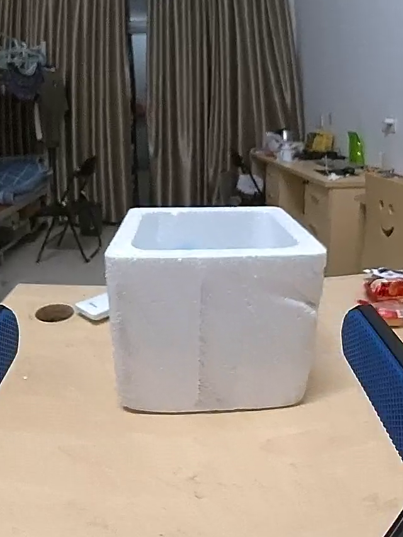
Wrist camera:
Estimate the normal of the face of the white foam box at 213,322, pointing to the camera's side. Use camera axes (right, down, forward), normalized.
[0.05, 0.37, -0.93]

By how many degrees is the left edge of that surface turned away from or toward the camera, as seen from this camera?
Toward the camera by 5 degrees.

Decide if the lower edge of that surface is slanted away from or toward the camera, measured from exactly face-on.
Away from the camera.

